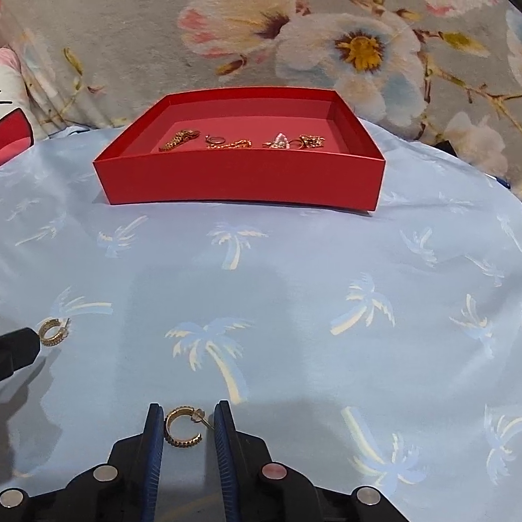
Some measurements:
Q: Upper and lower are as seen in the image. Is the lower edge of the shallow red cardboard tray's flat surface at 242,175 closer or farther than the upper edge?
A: Farther
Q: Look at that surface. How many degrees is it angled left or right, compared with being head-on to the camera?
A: Left by 6°
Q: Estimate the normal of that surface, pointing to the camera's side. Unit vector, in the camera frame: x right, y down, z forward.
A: (-0.08, 0.69, -0.72)
